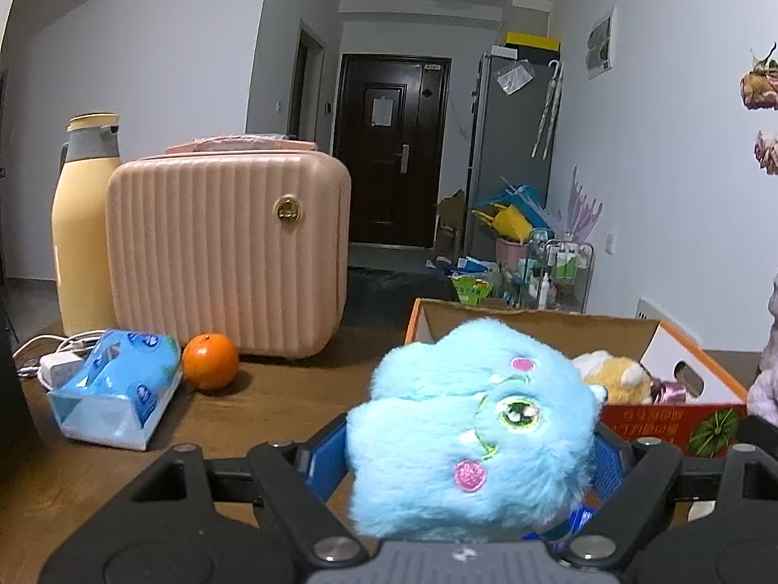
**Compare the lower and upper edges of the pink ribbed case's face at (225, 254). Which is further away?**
The lower edge.

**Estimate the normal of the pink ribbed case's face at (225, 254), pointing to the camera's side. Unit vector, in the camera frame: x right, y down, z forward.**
x=-0.05, y=0.29, z=-0.96

